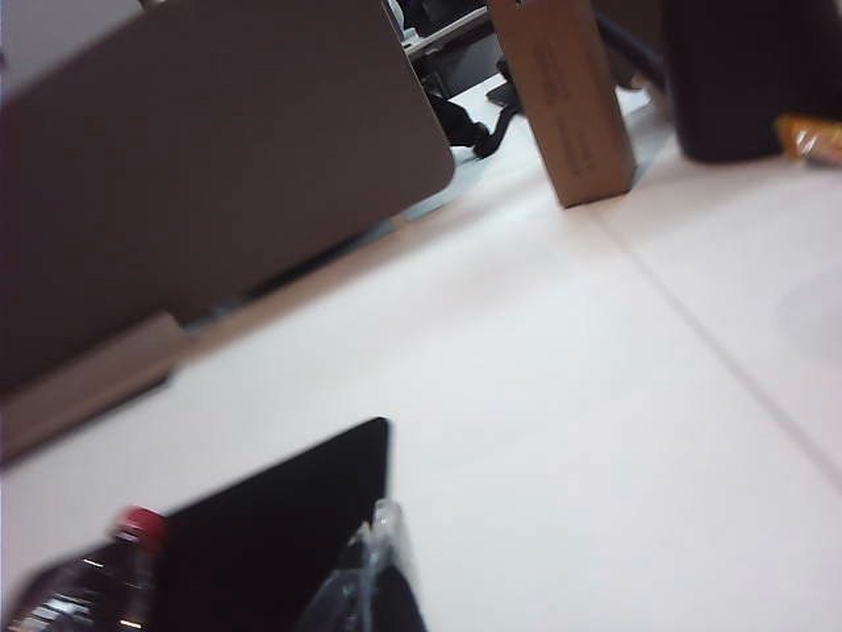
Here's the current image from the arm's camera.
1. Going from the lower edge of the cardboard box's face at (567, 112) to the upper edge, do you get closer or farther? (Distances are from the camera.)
closer
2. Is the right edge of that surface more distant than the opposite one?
no
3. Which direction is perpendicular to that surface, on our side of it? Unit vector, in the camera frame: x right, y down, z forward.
[-0.39, 0.58, -0.72]
